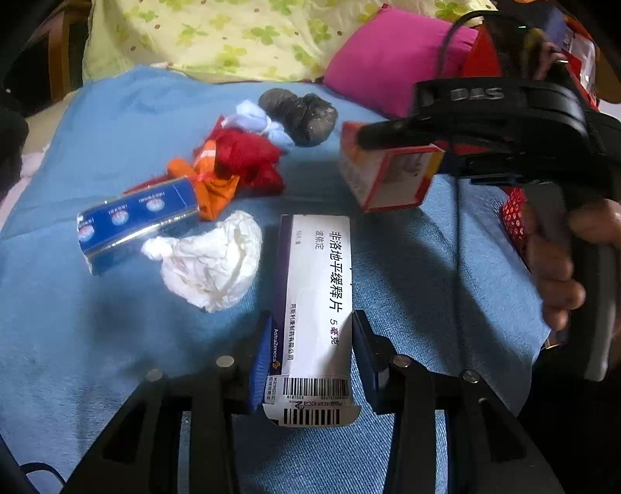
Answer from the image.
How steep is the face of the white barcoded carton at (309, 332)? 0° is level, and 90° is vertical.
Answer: 5°
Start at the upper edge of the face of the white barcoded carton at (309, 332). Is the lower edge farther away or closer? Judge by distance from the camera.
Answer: closer
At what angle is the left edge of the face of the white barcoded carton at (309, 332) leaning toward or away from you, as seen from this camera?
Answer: toward me by 5°
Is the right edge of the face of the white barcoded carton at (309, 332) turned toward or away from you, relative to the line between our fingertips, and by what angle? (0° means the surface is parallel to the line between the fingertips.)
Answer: away from me by 4°
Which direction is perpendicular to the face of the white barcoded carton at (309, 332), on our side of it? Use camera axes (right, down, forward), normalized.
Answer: [0.09, -0.64, -0.77]
